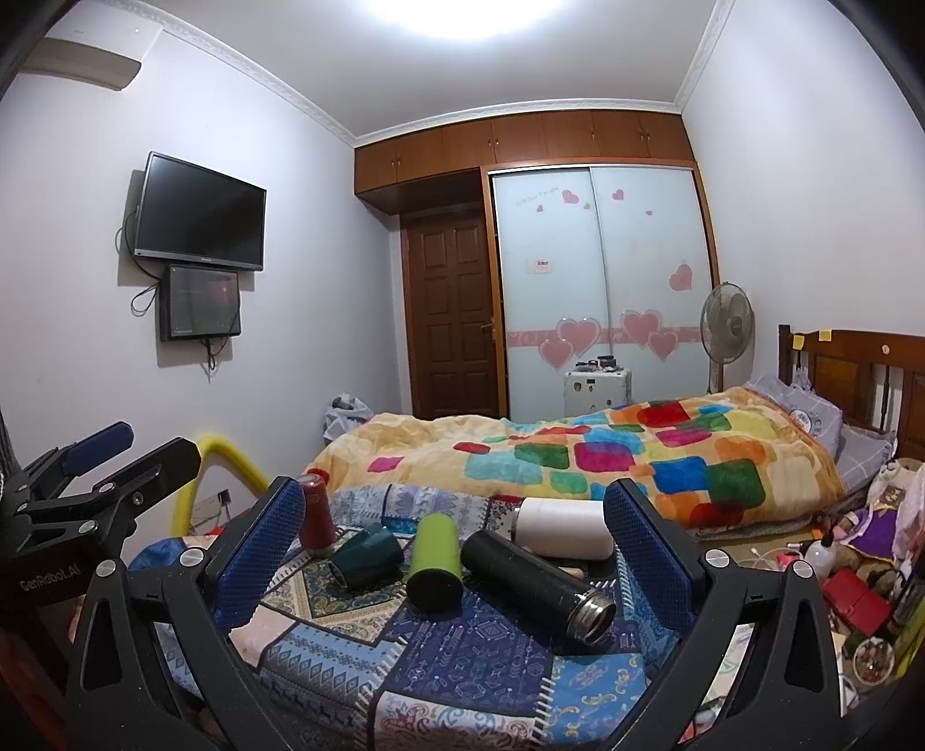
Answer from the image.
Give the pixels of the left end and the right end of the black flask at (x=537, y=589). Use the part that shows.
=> (x=467, y=537) and (x=609, y=635)
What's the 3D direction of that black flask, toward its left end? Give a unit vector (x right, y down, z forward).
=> [-0.55, -0.09, 0.83]
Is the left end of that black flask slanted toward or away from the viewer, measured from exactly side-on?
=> Away.
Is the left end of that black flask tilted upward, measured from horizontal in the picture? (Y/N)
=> Y
